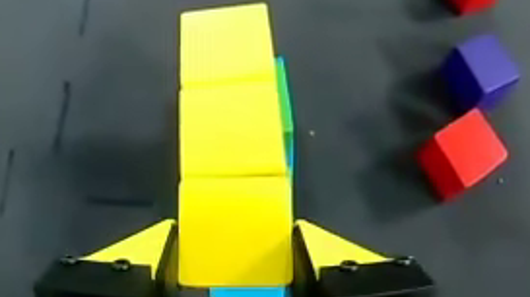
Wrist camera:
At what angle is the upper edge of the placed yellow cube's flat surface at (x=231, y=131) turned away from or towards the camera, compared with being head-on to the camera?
Away from the camera by 20°

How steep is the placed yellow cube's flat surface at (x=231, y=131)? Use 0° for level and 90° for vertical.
1°

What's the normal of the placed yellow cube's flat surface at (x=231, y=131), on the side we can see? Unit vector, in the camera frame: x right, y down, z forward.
(-0.04, -0.31, -0.95)

